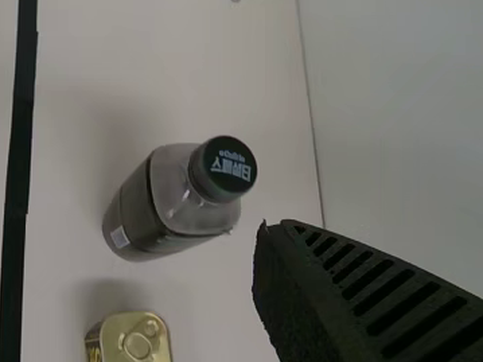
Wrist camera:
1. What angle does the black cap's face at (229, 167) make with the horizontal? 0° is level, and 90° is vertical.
1 degree.
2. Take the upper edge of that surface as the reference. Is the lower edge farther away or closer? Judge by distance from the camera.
Closer.
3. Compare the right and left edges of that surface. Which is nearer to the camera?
The left edge.
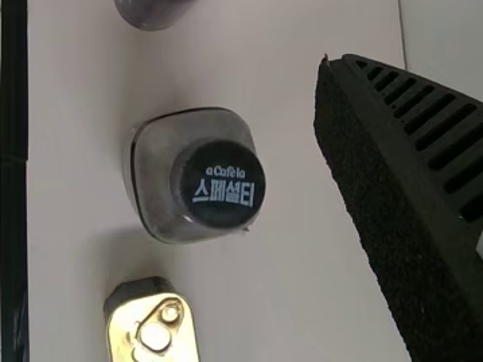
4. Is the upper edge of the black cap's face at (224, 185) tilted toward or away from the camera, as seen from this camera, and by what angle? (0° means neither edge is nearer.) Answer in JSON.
{"direction": "toward", "degrees": 6}
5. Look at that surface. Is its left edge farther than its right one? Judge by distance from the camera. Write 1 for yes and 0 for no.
0
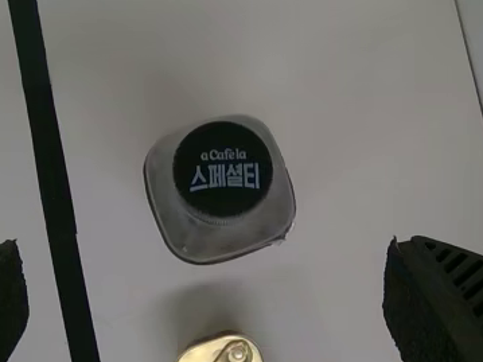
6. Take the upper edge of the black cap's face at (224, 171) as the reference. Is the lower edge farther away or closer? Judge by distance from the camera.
Closer.
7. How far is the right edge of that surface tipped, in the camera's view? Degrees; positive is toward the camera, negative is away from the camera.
-1
